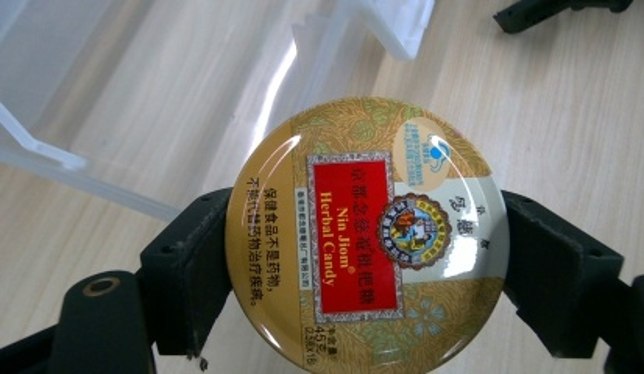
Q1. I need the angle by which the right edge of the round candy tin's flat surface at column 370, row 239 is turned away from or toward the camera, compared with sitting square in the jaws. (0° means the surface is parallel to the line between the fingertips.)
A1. 1 degree toward.

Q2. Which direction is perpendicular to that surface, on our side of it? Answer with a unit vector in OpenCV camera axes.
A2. (-0.04, -0.06, -1.00)

